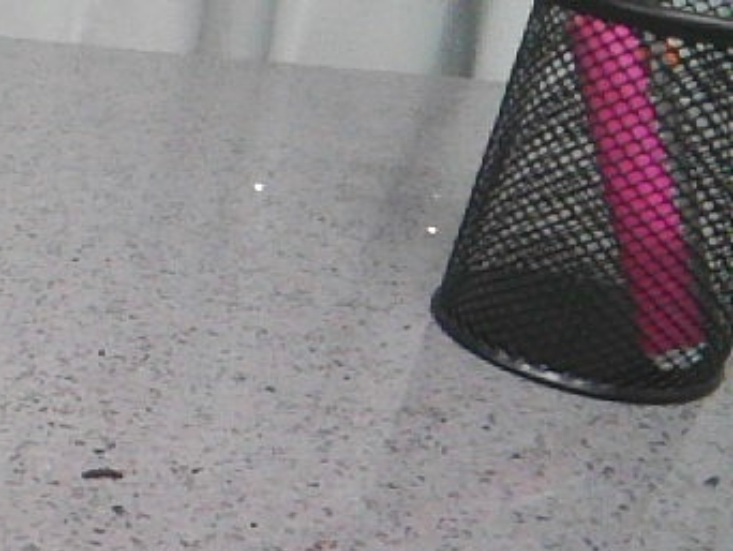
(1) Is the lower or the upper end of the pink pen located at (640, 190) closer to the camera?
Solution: Upper.
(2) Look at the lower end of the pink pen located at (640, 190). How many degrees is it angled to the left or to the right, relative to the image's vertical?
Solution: 12 degrees right.
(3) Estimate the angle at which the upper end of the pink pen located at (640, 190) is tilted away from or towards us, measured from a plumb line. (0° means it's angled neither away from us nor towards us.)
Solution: 1 degree away.
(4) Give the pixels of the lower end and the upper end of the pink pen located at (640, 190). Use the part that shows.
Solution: (677, 368) and (601, 6)
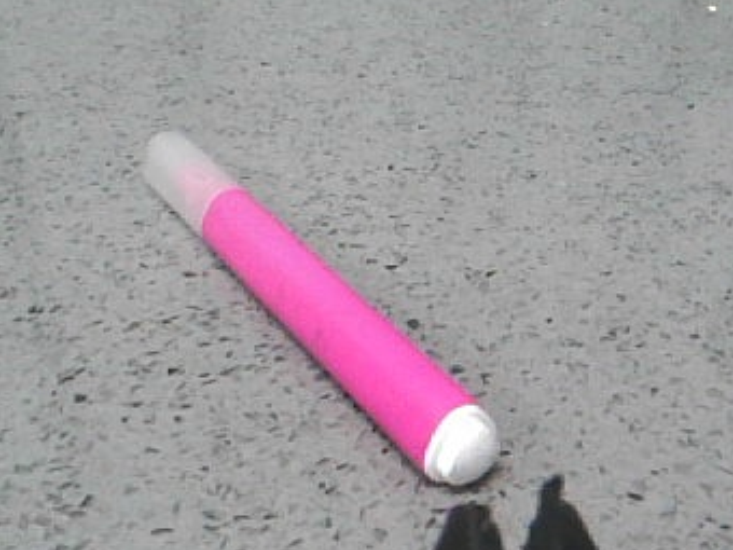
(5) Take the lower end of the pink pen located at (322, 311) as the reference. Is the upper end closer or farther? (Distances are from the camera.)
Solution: Farther.
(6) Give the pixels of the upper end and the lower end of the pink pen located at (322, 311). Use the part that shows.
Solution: (152, 138) and (482, 475)
